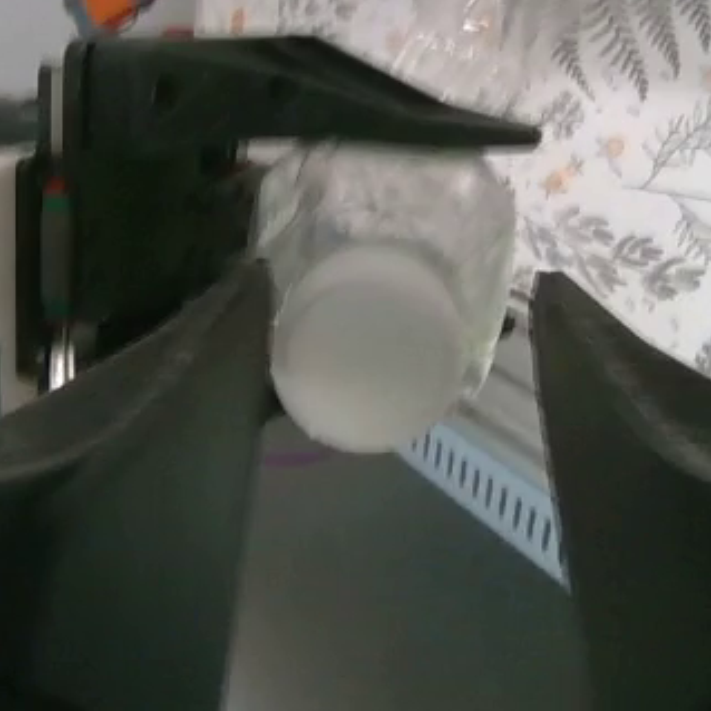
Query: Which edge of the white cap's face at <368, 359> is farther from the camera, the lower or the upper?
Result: Lower
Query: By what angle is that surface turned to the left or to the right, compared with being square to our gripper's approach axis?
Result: Left by 2°
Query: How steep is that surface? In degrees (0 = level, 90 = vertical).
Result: 49°
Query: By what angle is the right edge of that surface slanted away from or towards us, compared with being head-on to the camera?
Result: Towards by 5°
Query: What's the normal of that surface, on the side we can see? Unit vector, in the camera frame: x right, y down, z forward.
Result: [-0.09, 0.34, -0.94]
